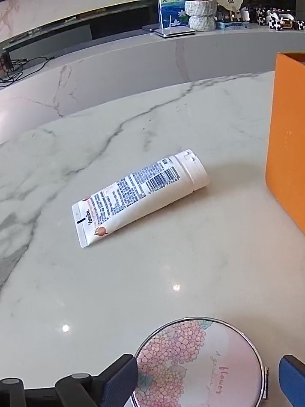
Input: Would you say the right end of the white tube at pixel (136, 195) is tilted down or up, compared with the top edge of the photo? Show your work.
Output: Ends: right (202, 163); left (71, 230)
Result: up
